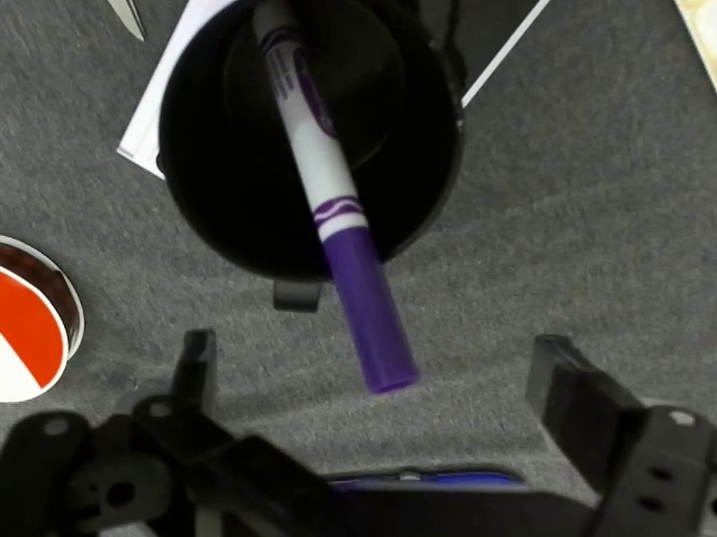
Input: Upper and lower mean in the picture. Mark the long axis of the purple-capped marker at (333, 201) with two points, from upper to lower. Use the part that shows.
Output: (265, 0) and (397, 389)
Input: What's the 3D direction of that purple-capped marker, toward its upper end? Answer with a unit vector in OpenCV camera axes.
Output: x=-0.30, y=-0.88, z=0.36
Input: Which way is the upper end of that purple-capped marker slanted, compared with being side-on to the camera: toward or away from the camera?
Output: Away
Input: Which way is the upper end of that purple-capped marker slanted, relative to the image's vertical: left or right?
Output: Left
